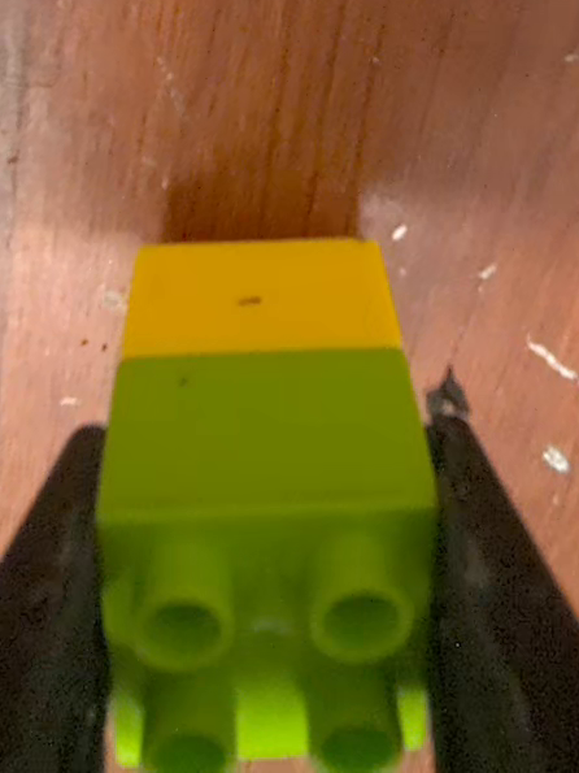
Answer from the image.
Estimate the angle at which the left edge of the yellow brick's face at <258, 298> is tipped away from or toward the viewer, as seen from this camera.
0°.
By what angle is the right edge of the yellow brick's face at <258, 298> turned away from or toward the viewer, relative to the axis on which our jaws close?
Away from the viewer by 1°.
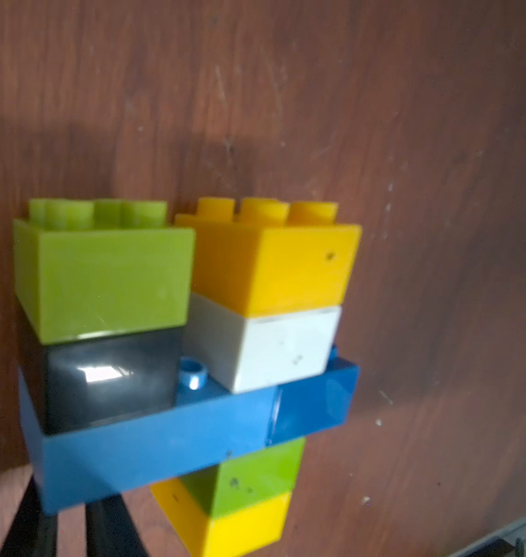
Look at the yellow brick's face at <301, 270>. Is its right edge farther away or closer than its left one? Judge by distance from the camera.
Farther away.
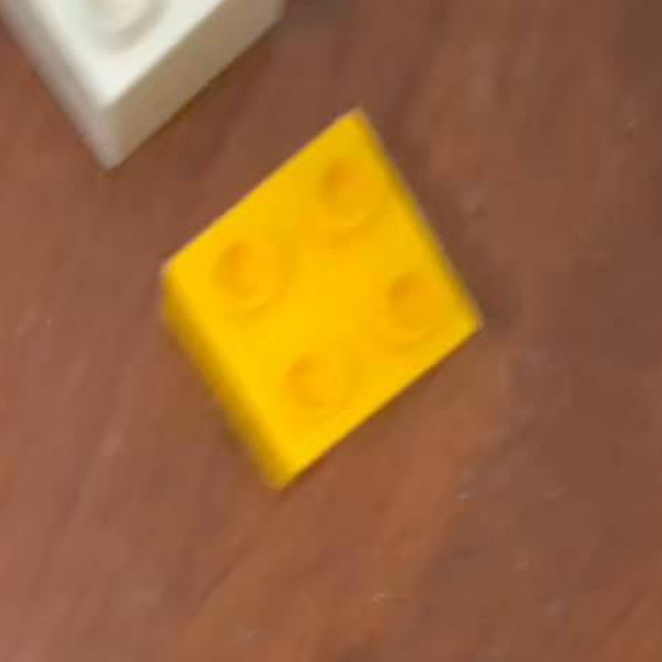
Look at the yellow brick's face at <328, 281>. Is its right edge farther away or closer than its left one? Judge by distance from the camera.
Farther away.
